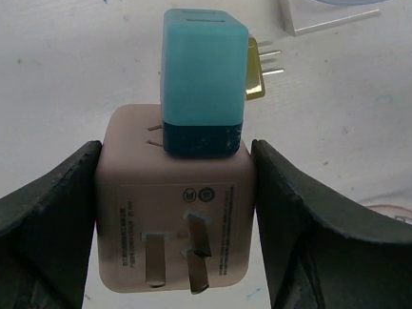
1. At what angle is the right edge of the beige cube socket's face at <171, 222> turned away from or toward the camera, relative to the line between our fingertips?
Away from the camera by 6°.
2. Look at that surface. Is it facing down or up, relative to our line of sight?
Down.
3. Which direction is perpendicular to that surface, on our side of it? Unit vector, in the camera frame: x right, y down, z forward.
(0.13, 0.45, -0.88)
